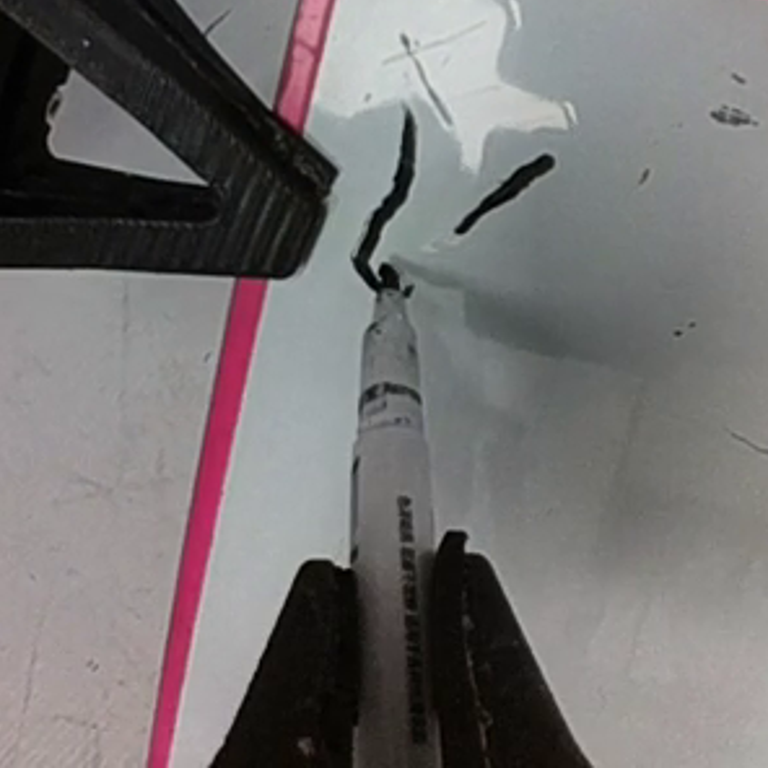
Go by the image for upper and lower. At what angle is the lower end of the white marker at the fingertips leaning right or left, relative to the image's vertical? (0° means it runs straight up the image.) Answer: Right by 1°.
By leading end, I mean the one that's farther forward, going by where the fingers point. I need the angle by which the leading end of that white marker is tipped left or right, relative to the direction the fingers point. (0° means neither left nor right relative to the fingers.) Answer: Left by 1°.
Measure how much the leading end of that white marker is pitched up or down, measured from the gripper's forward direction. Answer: Up by 2°.
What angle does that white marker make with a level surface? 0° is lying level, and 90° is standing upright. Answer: 24°.
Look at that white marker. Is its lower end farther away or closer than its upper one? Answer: Closer.
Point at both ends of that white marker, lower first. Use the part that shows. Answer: 398,767 and 387,268
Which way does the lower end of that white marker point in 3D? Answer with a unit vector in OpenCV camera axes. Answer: (0.01, 0.68, -0.73)
